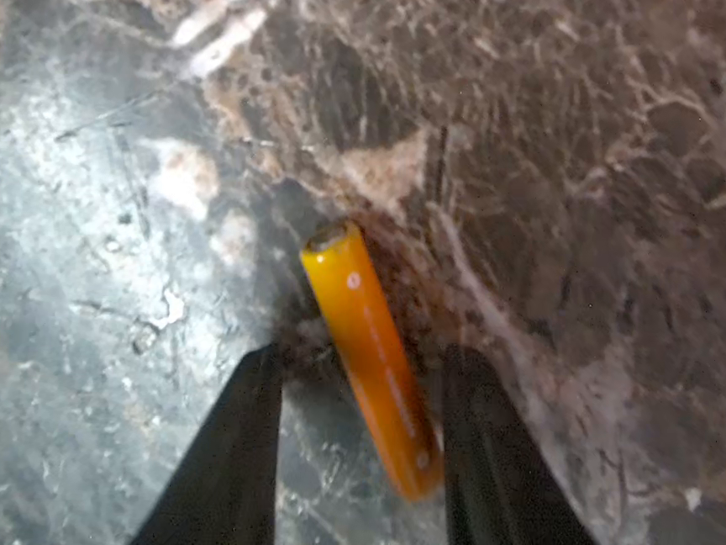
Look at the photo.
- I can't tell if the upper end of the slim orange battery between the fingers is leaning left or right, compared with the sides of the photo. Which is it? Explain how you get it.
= Ends: upper [324, 228]; lower [425, 494]
Result: left
